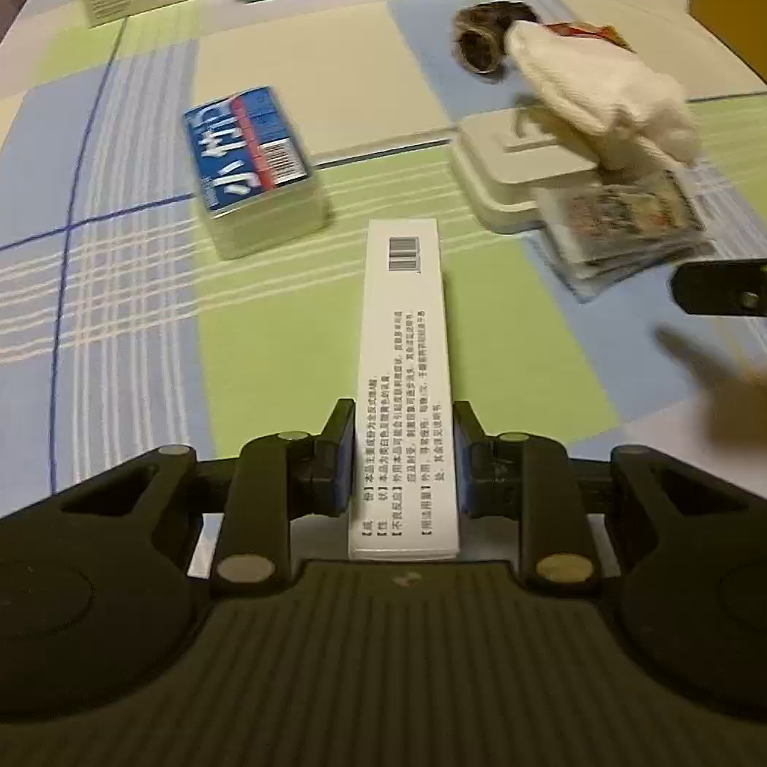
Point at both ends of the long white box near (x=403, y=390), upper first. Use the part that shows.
(x=402, y=219) and (x=405, y=560)

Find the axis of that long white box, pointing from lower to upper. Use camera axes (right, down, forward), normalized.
(0.01, -0.89, 0.45)

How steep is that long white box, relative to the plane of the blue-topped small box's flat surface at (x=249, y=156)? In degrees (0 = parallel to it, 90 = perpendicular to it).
5°

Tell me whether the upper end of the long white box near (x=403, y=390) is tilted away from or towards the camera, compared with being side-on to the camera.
away

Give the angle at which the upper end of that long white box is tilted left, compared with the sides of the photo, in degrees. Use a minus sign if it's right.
1

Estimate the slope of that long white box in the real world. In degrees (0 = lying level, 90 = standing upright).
2°

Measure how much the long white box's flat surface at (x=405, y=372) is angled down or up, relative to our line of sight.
up by 29°

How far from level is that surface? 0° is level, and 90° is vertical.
3°

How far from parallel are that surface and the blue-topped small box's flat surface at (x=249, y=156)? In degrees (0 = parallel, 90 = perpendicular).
6°

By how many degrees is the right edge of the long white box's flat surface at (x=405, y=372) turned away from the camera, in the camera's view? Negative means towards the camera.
0

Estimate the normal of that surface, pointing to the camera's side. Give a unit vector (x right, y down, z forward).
(-0.04, -0.46, -0.89)

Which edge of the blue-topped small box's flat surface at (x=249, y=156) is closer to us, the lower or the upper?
lower

